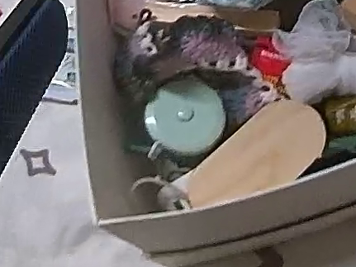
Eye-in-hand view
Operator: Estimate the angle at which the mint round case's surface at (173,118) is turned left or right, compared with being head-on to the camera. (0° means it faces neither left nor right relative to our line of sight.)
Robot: left by 7°
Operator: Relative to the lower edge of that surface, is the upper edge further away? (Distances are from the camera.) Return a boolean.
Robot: true
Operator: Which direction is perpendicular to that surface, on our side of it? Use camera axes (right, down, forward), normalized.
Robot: x=-0.11, y=-0.32, z=-0.94
